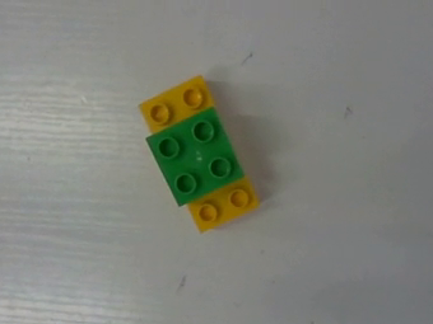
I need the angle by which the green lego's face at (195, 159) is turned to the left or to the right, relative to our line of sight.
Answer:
left by 5 degrees
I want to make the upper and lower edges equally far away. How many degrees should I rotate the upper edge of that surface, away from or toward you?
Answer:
turn it away from me by 3 degrees
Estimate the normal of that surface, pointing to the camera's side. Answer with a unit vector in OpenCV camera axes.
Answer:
x=-0.05, y=0.06, z=-1.00
